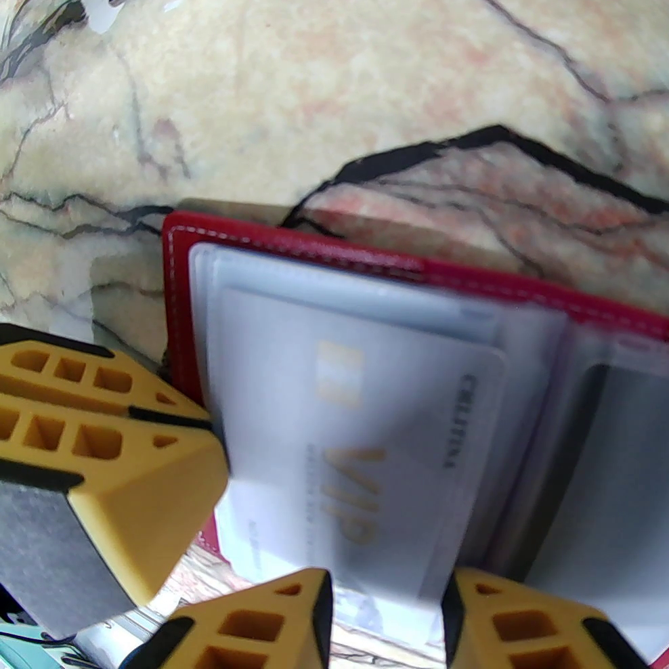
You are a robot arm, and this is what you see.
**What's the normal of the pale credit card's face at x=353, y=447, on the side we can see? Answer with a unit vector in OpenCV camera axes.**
(-0.42, 0.31, -0.85)

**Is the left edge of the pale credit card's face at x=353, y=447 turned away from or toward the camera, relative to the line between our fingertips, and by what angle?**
away by 18°

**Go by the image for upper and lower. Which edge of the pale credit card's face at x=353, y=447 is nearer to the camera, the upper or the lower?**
upper

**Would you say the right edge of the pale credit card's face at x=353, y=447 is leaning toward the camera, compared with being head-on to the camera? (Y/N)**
Y

